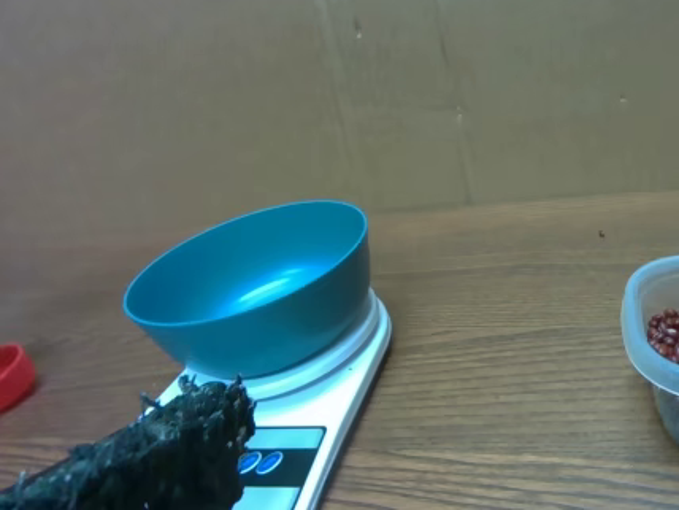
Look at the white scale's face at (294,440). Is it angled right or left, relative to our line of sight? left
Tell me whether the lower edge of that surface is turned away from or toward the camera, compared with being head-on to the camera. toward
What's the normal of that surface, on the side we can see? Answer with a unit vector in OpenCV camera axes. (-0.31, -0.80, -0.52)
